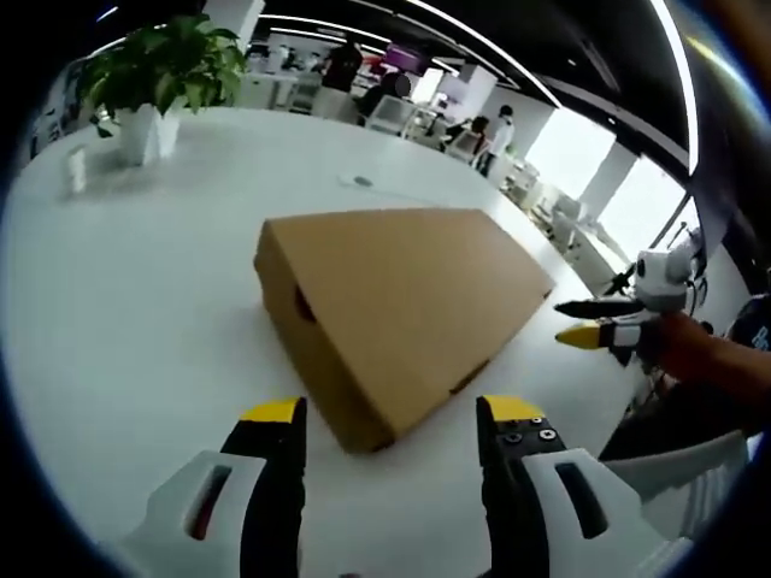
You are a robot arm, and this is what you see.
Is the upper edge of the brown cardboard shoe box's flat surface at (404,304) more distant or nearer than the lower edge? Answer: More distant.
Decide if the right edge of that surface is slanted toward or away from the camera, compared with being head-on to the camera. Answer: Away from the camera.
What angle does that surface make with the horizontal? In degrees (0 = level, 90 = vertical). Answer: 1 deg.
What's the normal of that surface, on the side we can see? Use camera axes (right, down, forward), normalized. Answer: x=0.36, y=-0.64, z=-0.68
